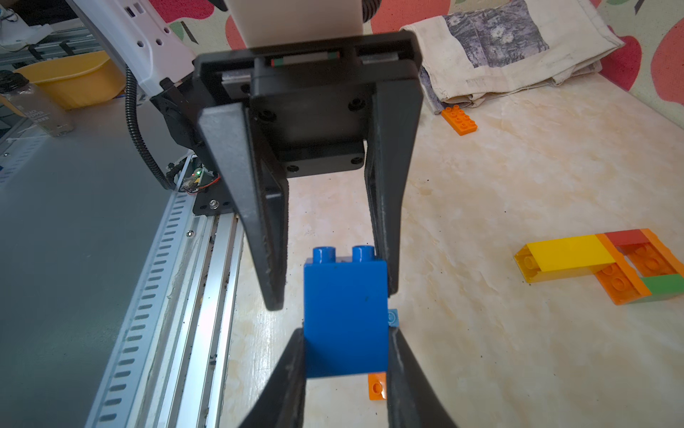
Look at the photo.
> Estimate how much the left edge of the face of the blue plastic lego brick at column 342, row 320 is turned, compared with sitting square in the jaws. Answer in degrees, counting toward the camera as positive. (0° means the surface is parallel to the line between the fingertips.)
3
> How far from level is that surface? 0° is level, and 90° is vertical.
30 degrees
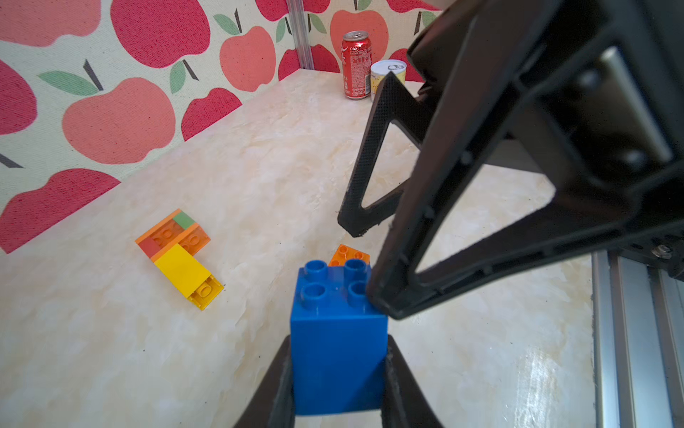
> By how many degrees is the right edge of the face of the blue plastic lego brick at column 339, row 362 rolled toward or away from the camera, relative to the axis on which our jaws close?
away from the camera by 4 degrees
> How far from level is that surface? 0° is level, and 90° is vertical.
55 degrees
